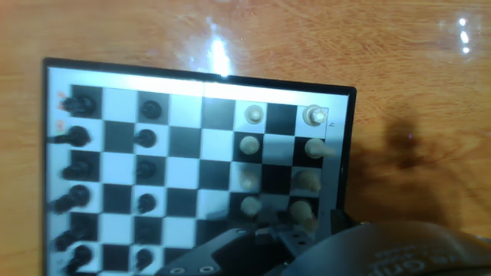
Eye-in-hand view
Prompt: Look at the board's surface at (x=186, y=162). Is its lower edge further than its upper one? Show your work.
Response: Normal (right, down, forward): (0.05, 0.12, -0.99)
Result: yes

